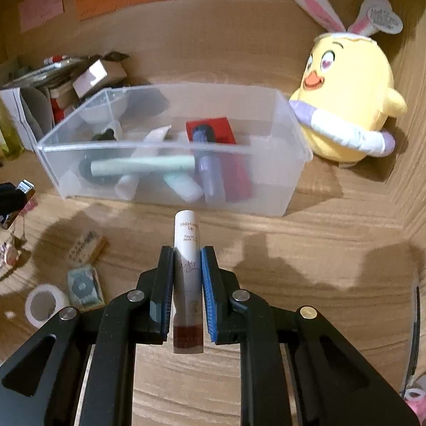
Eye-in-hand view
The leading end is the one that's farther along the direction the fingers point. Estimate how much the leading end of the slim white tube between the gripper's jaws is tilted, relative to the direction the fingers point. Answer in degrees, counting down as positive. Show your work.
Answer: Ends: upper (185, 210); lower (190, 353)
Axis, lower to upper (right, down, forward): [-0.09, -0.87, 0.48]
Fingers: [-0.12, -0.32, 0.94]
Result: -42
